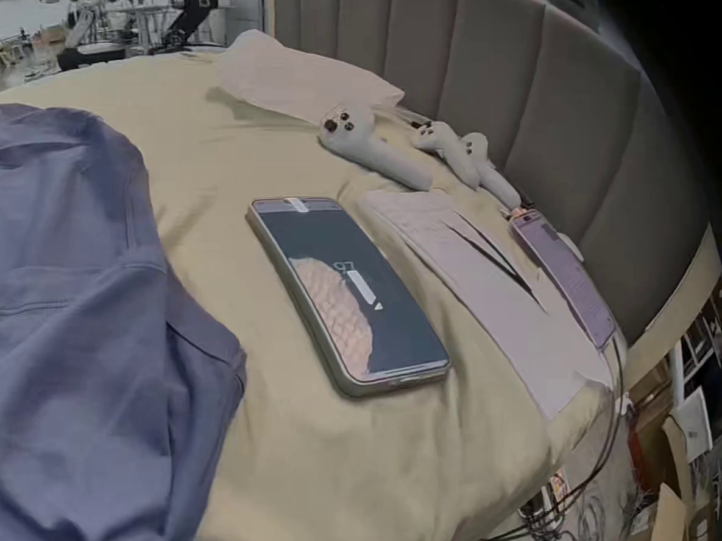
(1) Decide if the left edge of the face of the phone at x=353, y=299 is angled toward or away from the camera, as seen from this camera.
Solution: toward the camera
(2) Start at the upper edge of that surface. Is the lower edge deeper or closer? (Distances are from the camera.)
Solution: closer
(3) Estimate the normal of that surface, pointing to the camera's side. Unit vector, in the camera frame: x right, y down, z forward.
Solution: [0.36, -0.73, -0.58]
